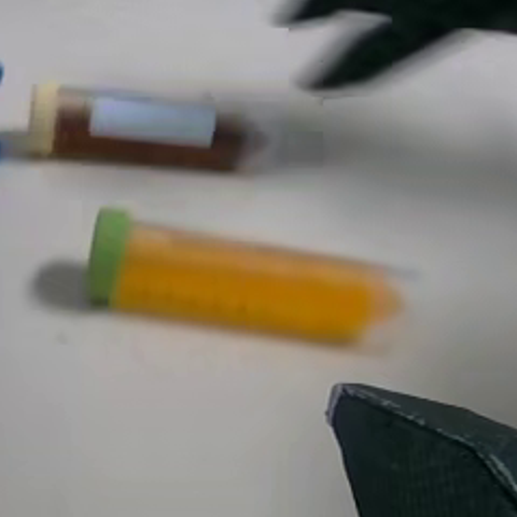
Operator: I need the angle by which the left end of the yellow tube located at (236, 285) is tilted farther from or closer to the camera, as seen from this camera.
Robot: 10 deg closer
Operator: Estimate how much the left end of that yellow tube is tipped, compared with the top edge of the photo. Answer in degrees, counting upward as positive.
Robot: 10
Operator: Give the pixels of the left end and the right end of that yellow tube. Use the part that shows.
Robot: (89, 259) and (397, 313)
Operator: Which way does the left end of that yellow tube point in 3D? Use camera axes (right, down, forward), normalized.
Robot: [-0.97, -0.19, -0.18]
